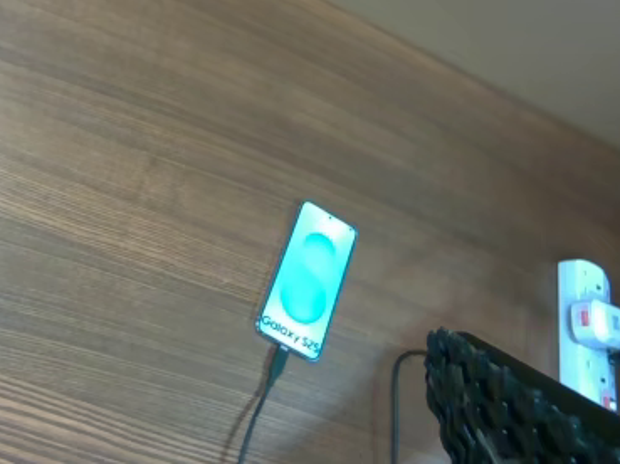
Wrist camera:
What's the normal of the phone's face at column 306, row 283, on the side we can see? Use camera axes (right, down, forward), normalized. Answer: [0.53, -0.20, -0.82]
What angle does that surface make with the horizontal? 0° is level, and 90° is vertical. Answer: 1°
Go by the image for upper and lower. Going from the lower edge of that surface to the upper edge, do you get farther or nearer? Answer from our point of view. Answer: farther
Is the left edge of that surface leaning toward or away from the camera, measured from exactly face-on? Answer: toward the camera
